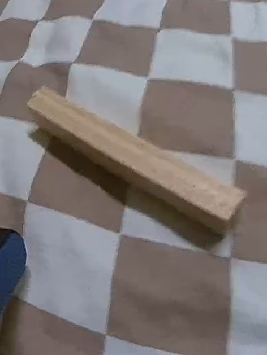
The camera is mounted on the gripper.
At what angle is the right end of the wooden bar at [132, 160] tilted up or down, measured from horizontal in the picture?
30 degrees down.
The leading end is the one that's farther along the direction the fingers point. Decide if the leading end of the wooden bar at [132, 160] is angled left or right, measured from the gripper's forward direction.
Left.
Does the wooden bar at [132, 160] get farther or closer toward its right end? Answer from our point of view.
Closer.
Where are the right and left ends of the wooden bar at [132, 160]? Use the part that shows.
[237, 218] and [29, 99]
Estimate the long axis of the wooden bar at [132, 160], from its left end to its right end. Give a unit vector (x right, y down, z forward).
[0.78, 0.47, -0.42]
